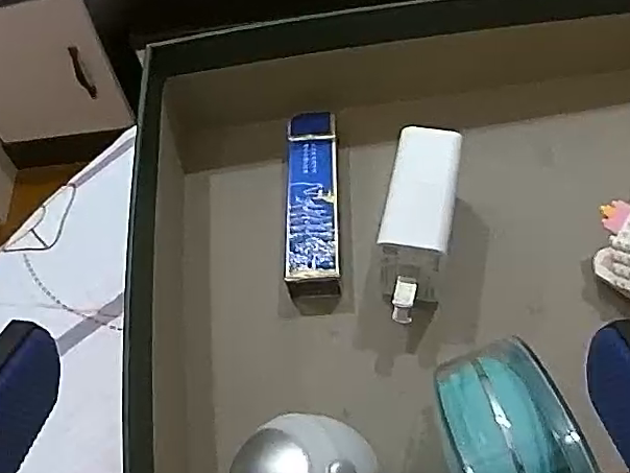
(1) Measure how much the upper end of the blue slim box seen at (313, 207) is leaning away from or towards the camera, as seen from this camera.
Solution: 34 deg away
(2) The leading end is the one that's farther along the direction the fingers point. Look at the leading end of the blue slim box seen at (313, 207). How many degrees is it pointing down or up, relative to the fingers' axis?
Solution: 35 deg up
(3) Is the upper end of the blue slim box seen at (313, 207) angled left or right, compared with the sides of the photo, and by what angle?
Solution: 1 deg left
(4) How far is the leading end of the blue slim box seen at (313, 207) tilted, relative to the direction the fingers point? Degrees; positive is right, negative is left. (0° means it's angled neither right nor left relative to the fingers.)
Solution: -1
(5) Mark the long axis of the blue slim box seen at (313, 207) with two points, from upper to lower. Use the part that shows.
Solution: (311, 112) and (315, 303)
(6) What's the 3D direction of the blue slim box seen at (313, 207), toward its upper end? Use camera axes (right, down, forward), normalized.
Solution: x=-0.02, y=-0.86, z=0.51
